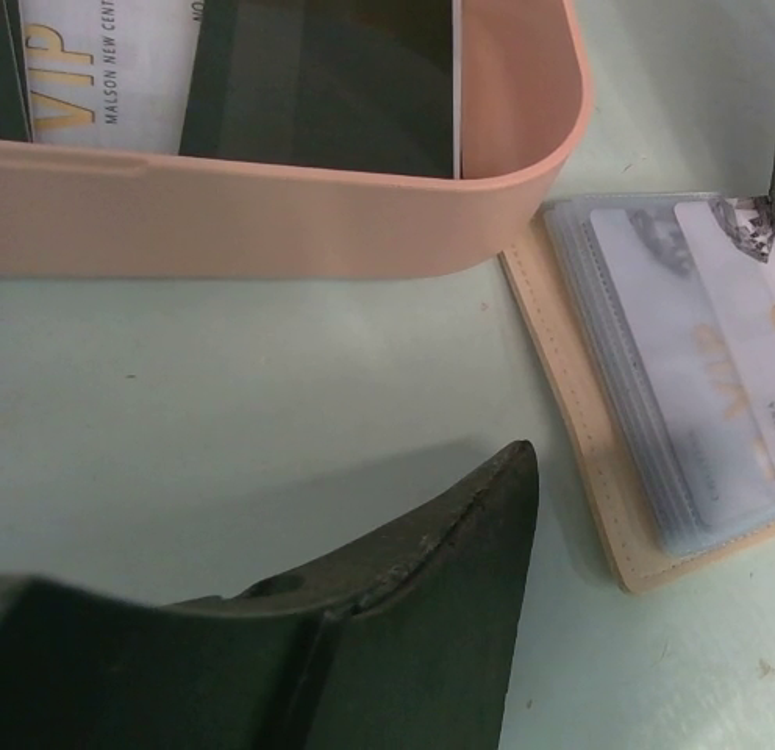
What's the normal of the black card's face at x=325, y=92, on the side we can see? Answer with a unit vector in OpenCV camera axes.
x=0.11, y=-0.38, z=-0.92

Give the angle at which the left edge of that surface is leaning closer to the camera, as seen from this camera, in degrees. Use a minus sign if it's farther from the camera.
8

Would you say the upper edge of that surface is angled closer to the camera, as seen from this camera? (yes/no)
No.

